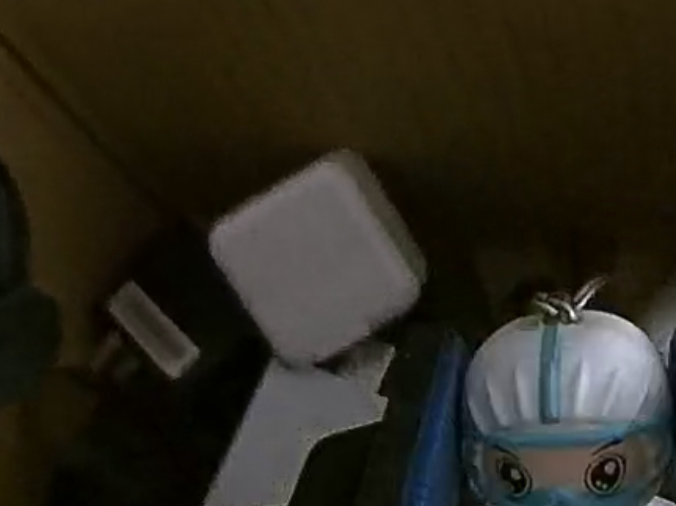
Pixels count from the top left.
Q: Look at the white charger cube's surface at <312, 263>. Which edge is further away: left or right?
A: Left
